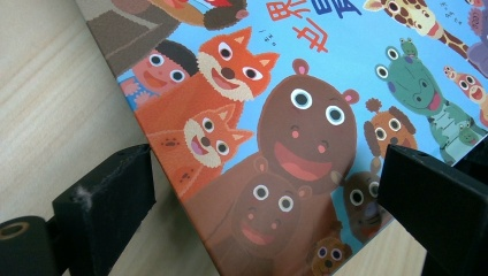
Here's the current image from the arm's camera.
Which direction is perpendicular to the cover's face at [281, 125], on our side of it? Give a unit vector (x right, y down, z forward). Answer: [0.28, -0.23, -0.93]
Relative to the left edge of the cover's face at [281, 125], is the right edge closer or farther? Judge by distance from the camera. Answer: farther
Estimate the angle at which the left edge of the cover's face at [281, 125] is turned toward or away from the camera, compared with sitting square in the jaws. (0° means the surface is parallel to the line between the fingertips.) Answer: toward by 16 degrees
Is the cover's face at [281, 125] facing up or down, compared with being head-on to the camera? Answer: up
